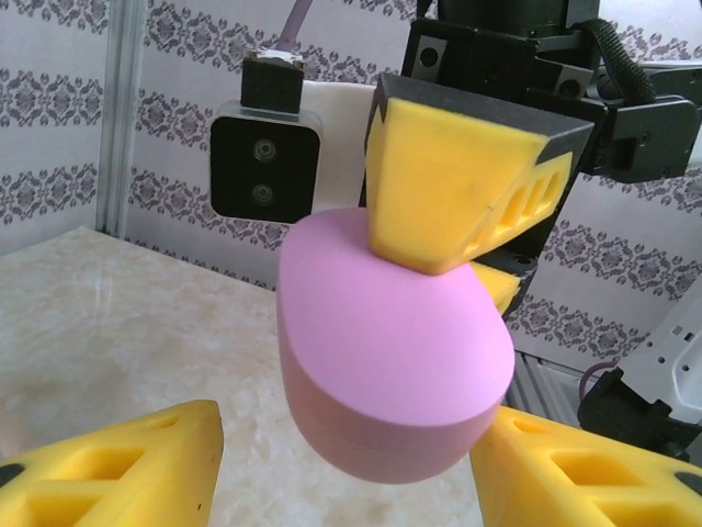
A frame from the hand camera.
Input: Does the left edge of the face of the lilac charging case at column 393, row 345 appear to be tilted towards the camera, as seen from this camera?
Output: Yes.
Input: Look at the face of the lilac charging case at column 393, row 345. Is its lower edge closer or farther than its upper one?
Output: Closer.
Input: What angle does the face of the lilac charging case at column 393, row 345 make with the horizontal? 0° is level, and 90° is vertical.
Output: 26°.
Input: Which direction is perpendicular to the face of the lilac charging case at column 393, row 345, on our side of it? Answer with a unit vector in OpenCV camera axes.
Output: x=0.15, y=-0.68, z=-0.72
